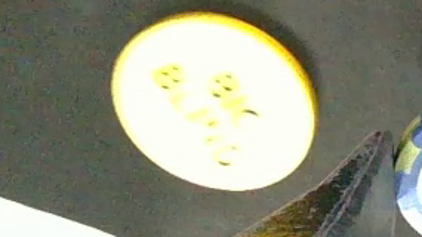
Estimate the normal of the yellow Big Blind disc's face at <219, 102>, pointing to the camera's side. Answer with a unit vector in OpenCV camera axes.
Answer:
x=-0.36, y=0.49, z=-0.79
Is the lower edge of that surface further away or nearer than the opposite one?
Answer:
further away
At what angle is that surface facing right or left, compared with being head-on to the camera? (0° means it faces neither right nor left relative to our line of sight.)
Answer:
left by 24 deg
